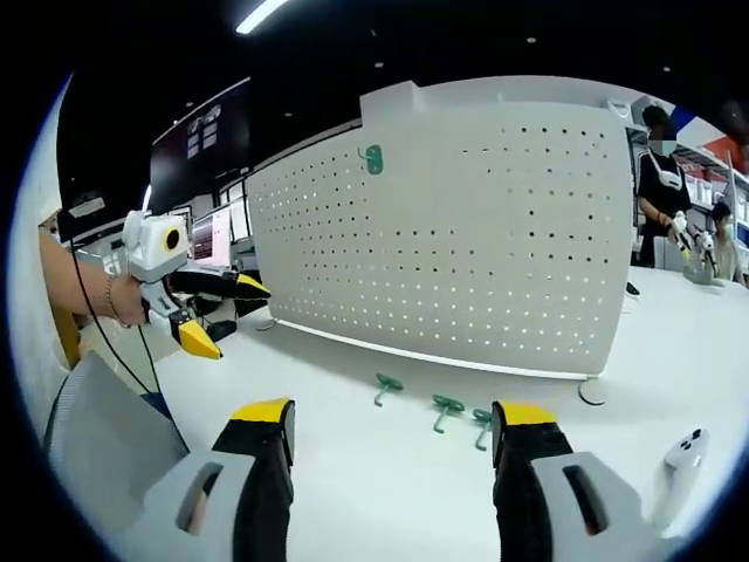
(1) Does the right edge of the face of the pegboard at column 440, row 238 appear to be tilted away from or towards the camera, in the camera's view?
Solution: Towards.
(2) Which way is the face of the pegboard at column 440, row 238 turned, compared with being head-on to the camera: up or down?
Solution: Down.
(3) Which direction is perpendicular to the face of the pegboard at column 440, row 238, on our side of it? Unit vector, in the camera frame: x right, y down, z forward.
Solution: x=-0.53, y=0.30, z=-0.79
